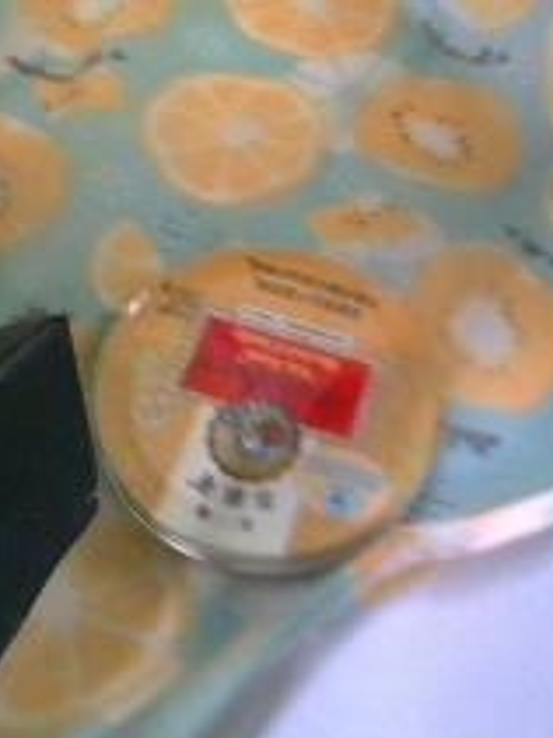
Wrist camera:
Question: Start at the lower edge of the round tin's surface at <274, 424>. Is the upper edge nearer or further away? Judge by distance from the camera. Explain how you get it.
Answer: Normal (right, down, forward): x=0.04, y=-0.44, z=-0.90
Result: Further away

